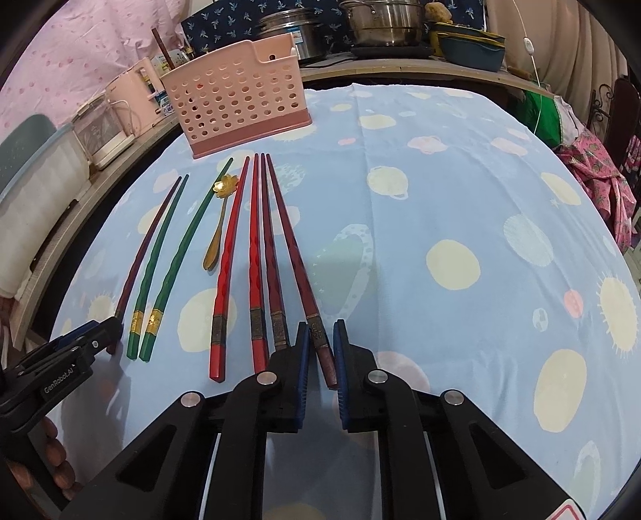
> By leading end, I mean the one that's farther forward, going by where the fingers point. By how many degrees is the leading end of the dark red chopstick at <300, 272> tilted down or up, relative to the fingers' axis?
up by 36 deg
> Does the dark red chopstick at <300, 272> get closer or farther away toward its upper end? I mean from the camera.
farther away
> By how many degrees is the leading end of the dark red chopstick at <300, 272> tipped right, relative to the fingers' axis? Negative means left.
-19
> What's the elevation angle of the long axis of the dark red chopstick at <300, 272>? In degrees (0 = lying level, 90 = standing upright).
0 deg
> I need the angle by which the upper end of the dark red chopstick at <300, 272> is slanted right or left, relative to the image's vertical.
left by 16 deg
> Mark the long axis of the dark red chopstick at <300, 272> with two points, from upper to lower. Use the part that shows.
<267, 154> and <335, 389>
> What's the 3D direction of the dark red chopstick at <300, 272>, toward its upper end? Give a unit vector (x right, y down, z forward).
(-0.27, -0.72, 0.64)
